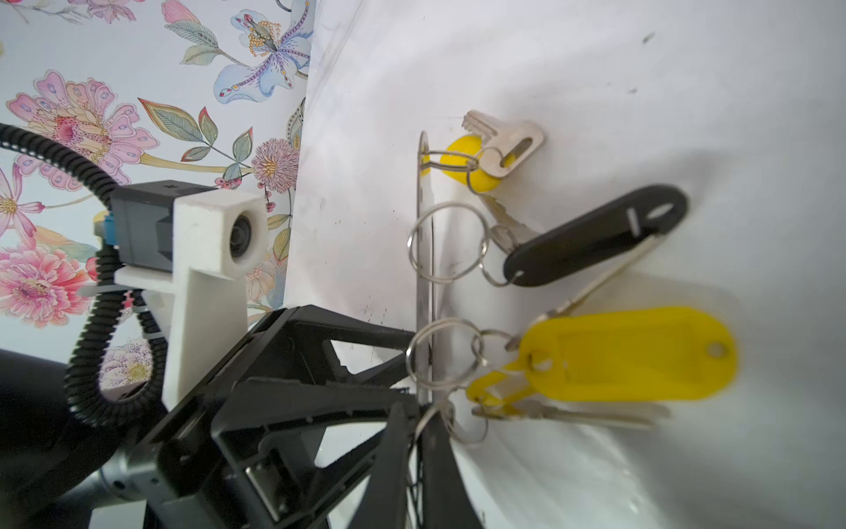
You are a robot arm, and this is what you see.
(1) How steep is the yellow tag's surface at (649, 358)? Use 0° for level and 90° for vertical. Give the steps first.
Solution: Normal (right, down, forward): (-0.59, 0.04, -0.80)
Up: (-0.83, -0.02, -0.56)
Result: 20 degrees
